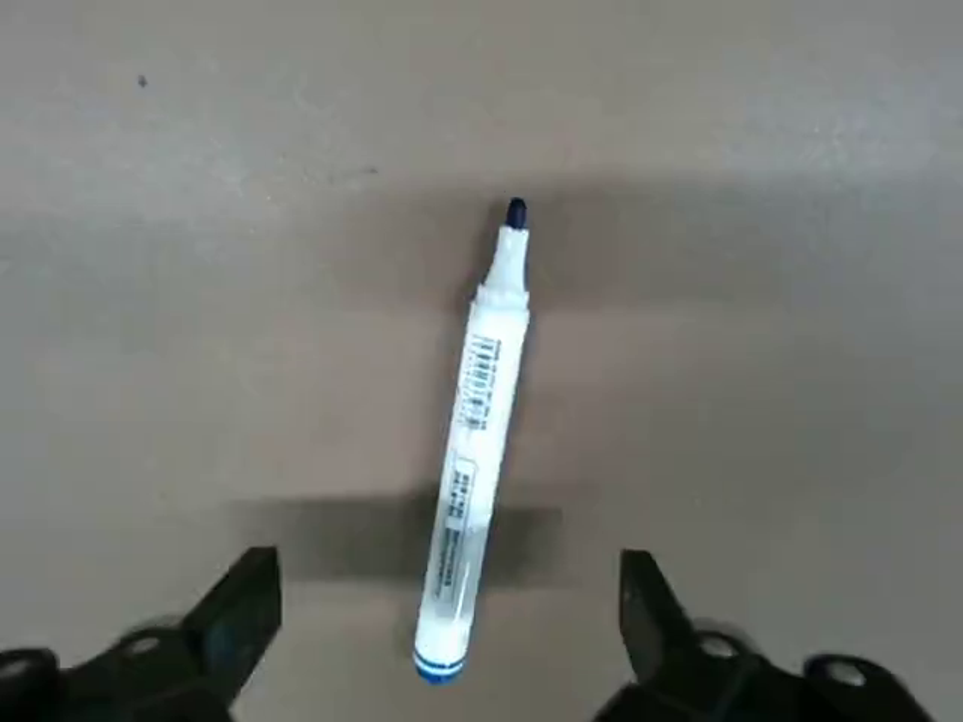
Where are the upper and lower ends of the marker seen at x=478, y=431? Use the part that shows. x=520, y=199 and x=432, y=682
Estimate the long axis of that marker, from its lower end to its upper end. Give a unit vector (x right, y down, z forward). [0.17, -0.97, -0.19]
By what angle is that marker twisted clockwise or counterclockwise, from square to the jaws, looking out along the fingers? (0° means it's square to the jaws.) 10 degrees clockwise
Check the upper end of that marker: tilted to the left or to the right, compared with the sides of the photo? to the right
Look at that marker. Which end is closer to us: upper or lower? the upper end
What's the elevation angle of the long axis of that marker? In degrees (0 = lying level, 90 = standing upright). 3 degrees
